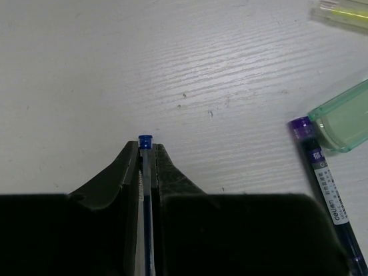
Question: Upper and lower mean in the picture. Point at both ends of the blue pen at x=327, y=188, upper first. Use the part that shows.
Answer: x=299, y=118 and x=363, y=275

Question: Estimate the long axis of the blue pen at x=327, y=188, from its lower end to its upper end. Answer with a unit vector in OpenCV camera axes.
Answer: (-0.32, -0.95, 0.03)

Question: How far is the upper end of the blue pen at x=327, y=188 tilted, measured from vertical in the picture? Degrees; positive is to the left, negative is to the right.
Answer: 22

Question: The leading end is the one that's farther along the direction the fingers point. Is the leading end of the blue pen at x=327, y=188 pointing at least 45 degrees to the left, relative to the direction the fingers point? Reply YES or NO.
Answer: NO

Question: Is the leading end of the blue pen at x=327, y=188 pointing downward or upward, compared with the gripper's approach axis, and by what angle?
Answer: 31 degrees up

